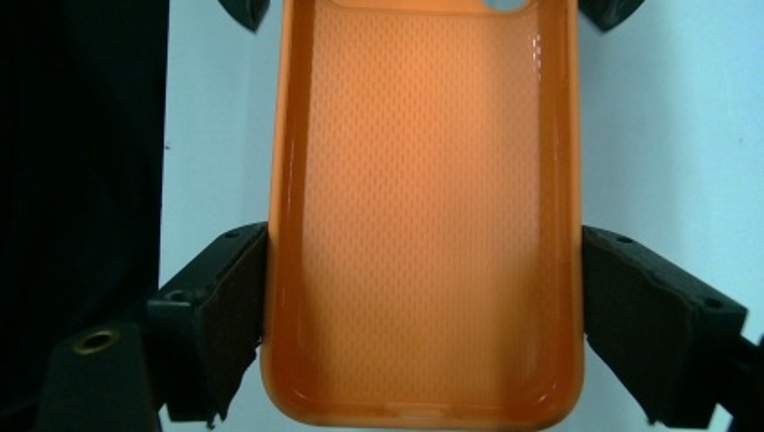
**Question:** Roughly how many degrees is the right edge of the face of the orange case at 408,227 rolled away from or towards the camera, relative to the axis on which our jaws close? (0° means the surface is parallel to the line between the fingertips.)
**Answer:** 0°

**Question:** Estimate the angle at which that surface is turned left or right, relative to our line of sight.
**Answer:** 4° right

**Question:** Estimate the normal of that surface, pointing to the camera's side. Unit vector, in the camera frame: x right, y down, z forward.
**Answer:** x=0.01, y=-0.14, z=-0.99

